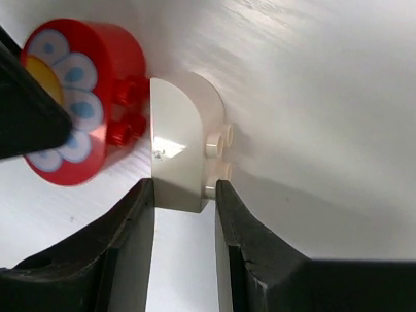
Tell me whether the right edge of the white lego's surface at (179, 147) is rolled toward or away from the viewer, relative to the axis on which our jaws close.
toward
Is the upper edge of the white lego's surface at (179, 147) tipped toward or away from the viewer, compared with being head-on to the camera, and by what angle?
14° toward
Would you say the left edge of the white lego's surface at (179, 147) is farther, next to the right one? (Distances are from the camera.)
yes
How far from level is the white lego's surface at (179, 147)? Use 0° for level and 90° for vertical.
2°
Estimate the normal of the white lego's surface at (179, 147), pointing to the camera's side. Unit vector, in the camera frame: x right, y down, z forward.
[-0.19, 0.25, -0.95]
